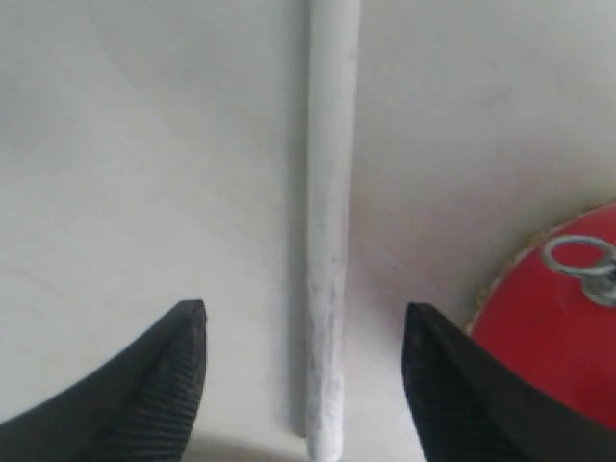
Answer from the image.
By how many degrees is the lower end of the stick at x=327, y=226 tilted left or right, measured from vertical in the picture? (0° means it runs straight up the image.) left by 2°
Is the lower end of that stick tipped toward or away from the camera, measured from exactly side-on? away
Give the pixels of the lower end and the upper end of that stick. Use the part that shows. x=321, y=461 and x=334, y=0
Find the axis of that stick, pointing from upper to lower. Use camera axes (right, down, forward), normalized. x=-0.02, y=0.96, z=0.29
